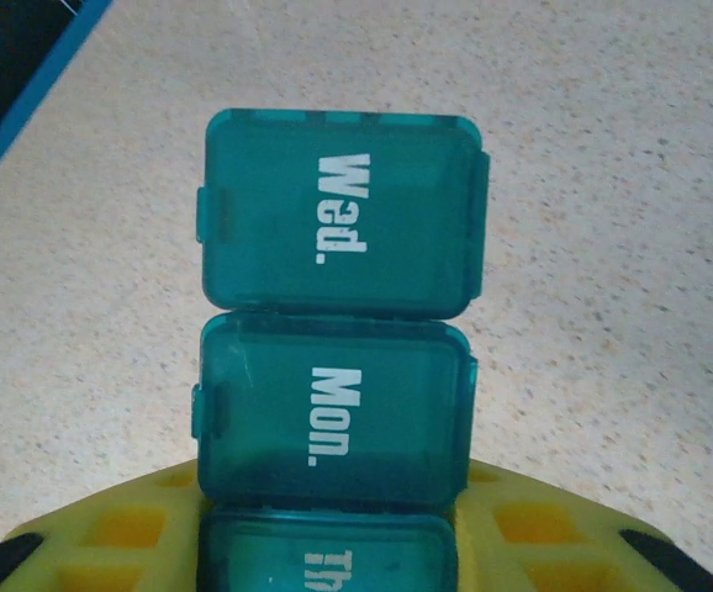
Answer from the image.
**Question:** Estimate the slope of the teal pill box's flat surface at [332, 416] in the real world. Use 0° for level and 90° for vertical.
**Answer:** 34 degrees.

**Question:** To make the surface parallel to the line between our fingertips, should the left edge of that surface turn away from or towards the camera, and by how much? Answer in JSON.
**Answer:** {"turn": "towards", "degrees": 2}

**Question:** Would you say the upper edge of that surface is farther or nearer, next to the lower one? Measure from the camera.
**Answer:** Nearer.

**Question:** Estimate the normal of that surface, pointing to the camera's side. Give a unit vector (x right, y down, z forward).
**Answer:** x=0.04, y=0.07, z=-1.00

